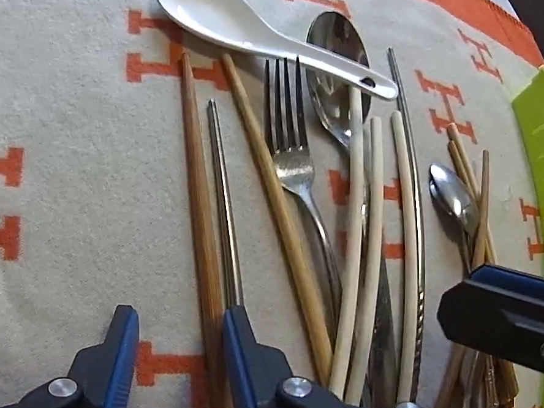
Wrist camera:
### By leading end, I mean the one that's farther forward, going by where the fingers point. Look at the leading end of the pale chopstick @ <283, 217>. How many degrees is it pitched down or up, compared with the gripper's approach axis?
62° up

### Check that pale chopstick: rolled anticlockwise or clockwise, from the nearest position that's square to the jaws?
anticlockwise

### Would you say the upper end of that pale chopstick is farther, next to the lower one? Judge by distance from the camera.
yes

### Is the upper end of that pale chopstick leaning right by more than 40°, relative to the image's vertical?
no

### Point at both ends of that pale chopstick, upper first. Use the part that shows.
<222, 54> and <330, 383>

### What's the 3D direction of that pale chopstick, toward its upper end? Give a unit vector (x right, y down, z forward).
x=-0.32, y=-0.93, z=0.17

